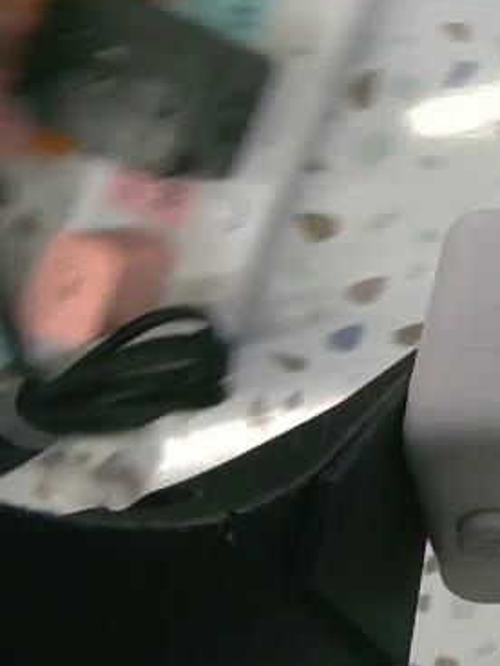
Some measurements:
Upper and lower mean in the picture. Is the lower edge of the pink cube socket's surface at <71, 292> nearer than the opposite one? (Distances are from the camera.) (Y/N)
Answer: N
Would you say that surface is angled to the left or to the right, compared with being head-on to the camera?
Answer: Left.
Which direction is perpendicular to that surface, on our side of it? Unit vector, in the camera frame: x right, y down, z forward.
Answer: [-0.36, 0.20, -0.91]
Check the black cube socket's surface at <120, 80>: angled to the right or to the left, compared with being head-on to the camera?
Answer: Left.
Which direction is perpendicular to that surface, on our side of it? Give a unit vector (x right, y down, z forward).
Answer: [-0.36, 0.19, -0.91]
